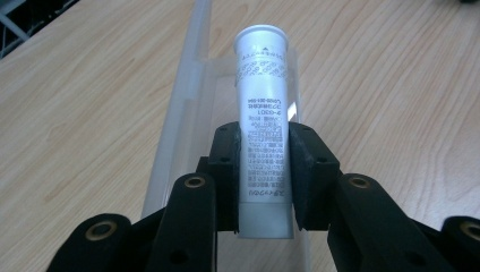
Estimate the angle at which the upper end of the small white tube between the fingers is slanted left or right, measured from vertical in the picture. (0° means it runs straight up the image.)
left by 1°

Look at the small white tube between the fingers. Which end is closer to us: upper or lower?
lower

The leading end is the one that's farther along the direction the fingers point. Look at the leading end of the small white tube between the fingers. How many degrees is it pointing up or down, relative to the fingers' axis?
up by 56°

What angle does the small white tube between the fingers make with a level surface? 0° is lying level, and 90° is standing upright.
13°

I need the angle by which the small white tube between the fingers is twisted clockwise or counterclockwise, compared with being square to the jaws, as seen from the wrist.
0°

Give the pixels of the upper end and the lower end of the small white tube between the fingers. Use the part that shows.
<262, 25> and <266, 237>

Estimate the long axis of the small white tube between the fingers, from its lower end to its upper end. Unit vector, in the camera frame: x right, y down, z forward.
(0.01, -0.96, 0.27)

